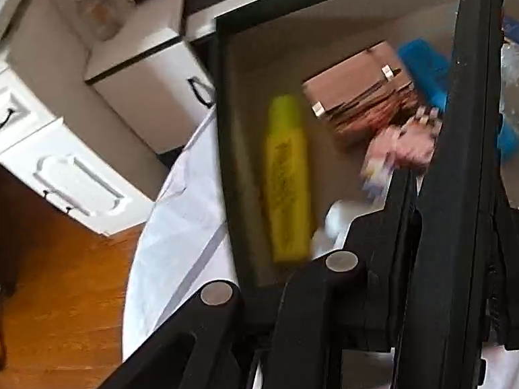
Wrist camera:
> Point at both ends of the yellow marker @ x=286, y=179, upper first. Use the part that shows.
x=285, y=95 and x=292, y=262
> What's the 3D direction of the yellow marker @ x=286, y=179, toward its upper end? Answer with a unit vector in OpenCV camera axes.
(0.01, -0.93, 0.36)
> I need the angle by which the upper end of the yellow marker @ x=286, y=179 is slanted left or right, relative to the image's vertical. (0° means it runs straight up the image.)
left by 2 degrees
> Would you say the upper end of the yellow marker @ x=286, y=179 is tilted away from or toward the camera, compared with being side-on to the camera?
away
